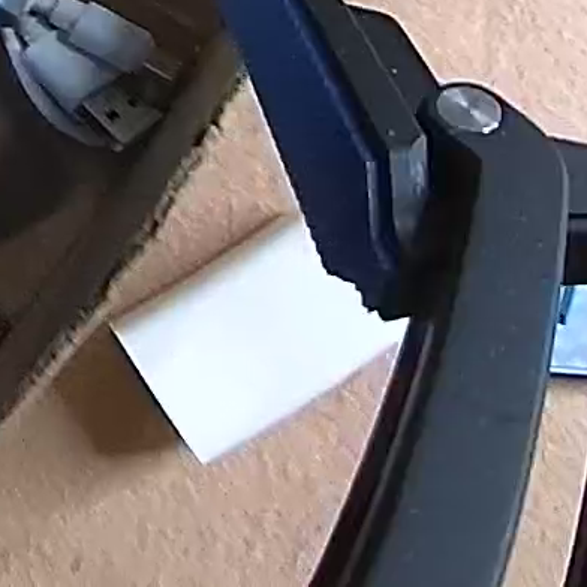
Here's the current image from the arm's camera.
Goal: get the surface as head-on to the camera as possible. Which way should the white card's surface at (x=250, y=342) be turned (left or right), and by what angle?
turn it 12° left

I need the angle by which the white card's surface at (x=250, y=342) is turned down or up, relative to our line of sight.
6° down

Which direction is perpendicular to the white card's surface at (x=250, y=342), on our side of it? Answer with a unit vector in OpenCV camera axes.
x=0.25, y=0.05, z=-0.97

